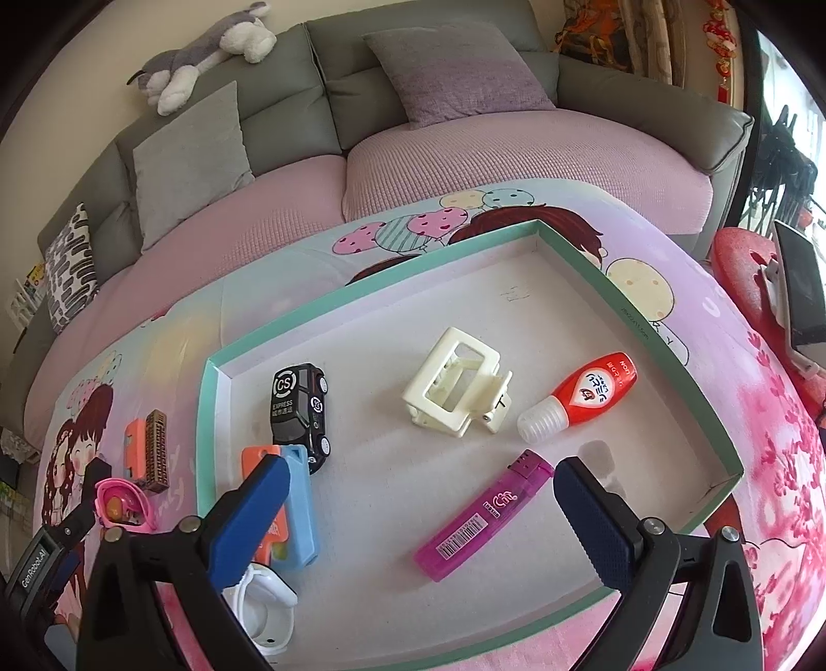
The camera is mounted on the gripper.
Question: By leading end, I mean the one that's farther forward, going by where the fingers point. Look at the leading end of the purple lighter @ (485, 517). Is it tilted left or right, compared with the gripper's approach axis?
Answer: Right.

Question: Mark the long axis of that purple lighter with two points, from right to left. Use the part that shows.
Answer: (541, 456) and (423, 572)

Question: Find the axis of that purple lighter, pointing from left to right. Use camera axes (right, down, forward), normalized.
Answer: [0.73, -0.62, 0.27]

